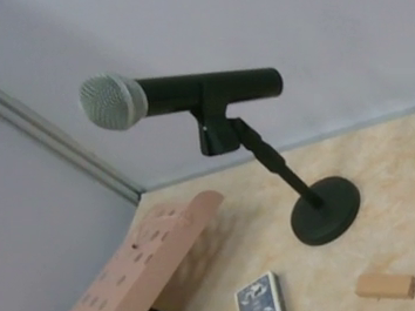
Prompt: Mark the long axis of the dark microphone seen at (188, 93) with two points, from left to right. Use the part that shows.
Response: (82, 106) and (282, 81)

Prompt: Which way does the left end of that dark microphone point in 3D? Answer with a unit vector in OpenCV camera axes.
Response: [-0.76, 0.23, -0.61]

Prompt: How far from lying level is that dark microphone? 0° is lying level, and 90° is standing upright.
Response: 40°

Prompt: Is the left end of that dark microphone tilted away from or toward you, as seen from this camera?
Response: Toward me

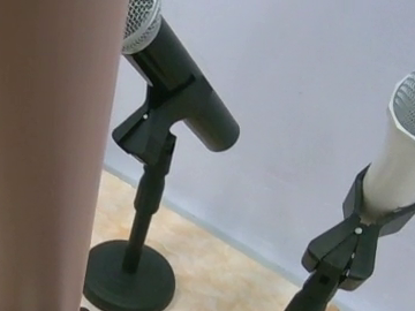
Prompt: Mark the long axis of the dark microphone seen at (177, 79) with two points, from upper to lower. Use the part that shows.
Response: (120, 11) and (231, 146)

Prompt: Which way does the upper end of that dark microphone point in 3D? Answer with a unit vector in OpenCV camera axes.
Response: [-0.35, -0.38, -0.86]

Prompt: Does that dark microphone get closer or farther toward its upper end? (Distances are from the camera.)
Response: Closer

